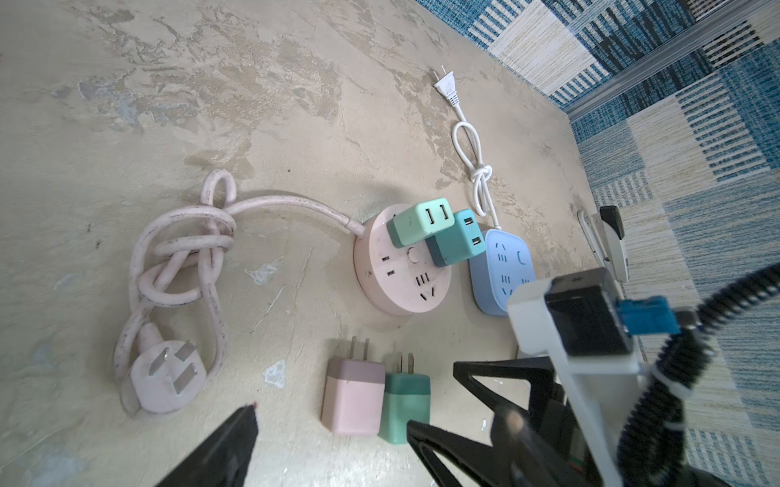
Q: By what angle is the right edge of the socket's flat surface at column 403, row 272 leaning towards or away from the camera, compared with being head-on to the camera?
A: away from the camera by 38 degrees
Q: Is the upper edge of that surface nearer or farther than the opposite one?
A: farther
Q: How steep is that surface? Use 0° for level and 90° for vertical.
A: 0 degrees
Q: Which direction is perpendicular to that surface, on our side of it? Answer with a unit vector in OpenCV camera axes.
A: [0.57, -0.27, -0.78]
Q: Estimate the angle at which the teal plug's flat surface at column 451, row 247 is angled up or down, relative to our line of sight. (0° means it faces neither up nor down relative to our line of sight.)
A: down by 20 degrees
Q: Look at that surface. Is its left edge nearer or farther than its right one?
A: farther
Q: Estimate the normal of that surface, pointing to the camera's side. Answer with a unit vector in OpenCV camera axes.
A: [-0.69, 0.28, -0.66]
